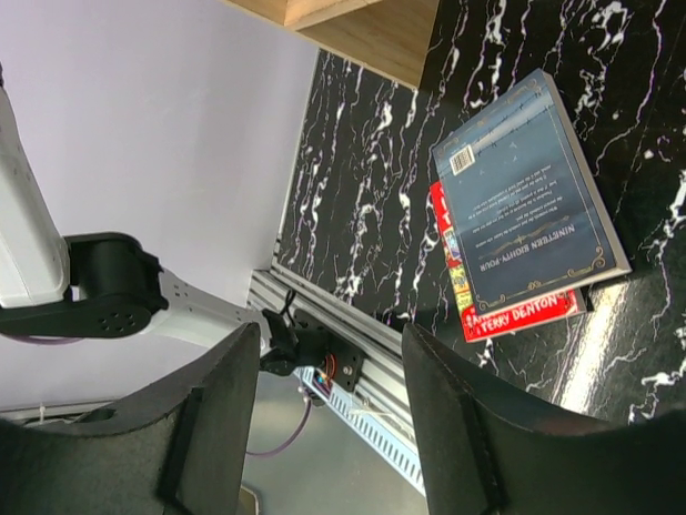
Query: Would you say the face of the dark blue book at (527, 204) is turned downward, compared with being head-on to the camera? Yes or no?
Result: No.
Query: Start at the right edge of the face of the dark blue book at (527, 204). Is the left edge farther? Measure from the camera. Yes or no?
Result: Yes.
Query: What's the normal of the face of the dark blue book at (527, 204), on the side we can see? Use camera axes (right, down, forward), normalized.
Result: [-0.80, -0.09, -0.60]
